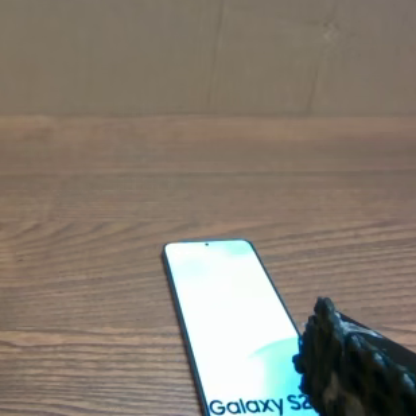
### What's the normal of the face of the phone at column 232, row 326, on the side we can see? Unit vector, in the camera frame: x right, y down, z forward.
[0.12, -0.82, -0.56]

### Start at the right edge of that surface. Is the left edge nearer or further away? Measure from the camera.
Nearer.

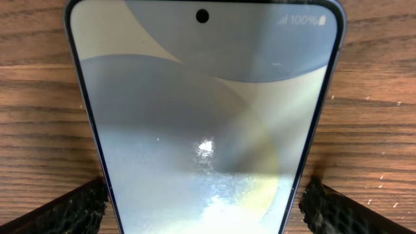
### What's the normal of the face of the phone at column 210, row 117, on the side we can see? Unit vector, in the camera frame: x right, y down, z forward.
[-0.01, 0.48, -0.88]

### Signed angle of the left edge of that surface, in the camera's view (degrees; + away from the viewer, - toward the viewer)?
0

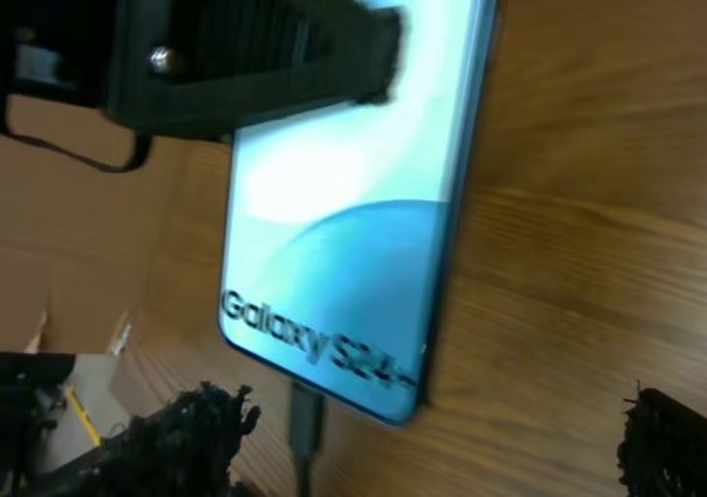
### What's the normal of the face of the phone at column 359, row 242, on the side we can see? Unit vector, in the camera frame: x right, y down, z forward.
[-0.64, 0.06, -0.77]

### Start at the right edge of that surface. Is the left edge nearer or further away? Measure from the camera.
Further away.

